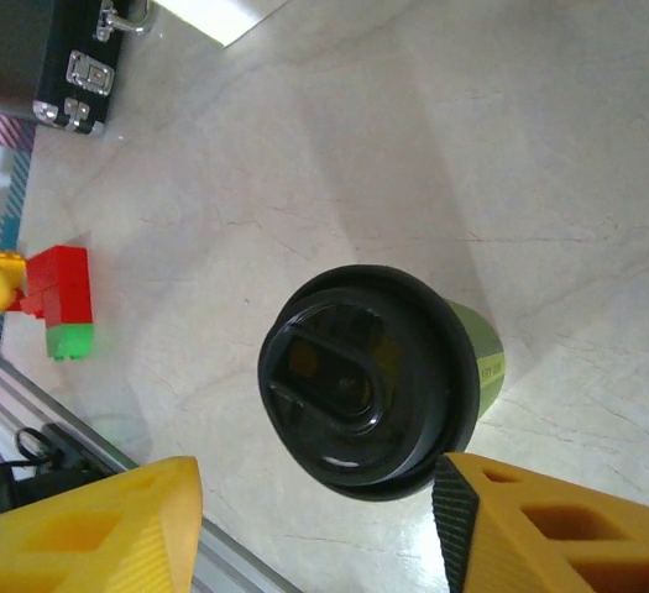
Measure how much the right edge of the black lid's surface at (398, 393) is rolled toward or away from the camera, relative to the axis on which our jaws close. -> Toward the camera by 36 degrees
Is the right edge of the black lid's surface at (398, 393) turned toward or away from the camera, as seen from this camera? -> Toward the camera
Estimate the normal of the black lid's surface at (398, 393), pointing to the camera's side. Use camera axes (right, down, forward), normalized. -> x=-0.58, y=-0.02, z=-0.82
